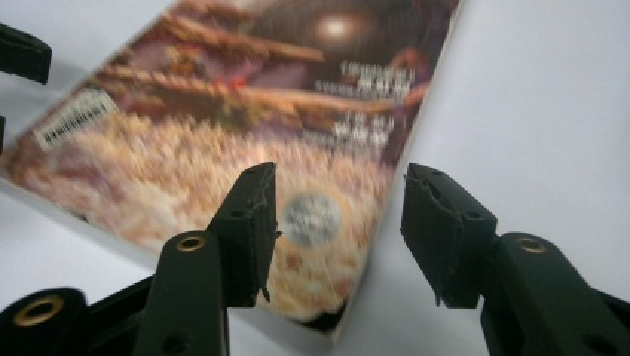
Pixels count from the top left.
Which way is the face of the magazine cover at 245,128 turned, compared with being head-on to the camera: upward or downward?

Upward.

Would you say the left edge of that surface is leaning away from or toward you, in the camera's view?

Away from me.

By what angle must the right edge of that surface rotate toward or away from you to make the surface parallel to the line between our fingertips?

Turn it away from me by 5 deg.

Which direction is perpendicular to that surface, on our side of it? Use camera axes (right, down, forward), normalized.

(-0.08, -0.53, -0.85)

